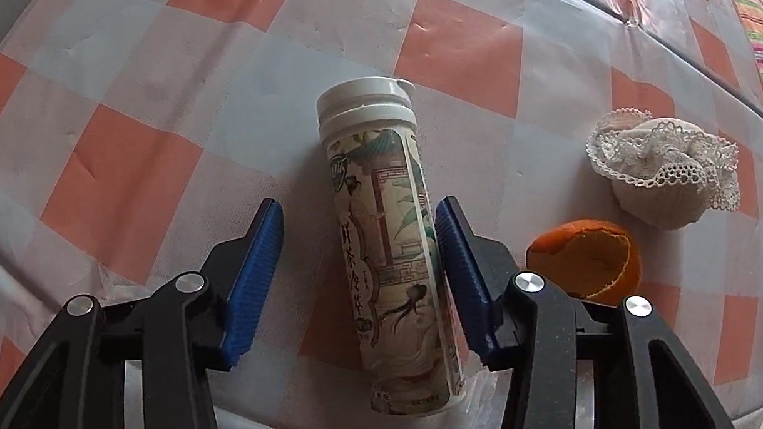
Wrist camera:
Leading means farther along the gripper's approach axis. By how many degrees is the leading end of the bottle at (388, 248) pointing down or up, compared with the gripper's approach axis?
up by 51°
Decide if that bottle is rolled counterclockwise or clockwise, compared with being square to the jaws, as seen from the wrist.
counterclockwise
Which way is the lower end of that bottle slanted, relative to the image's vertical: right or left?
right
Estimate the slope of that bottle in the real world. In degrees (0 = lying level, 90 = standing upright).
1°
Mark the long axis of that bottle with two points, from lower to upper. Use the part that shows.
(419, 415) and (357, 79)
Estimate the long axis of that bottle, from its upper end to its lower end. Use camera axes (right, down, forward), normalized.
x=0.18, y=0.97, z=-0.15
